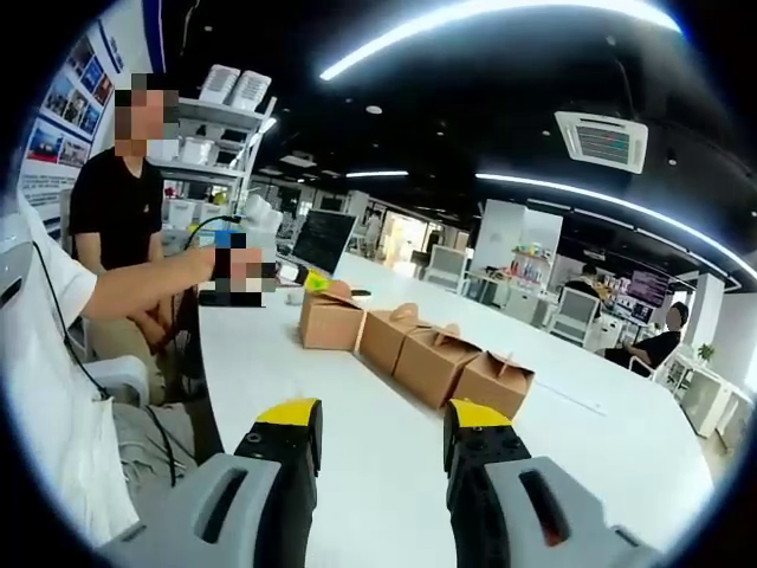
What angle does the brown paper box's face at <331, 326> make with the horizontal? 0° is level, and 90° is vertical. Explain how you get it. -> Normal (right, down, forward): (0.38, 0.34, -0.86)
Up: (0.23, -0.95, -0.21)
Result: 86 degrees.
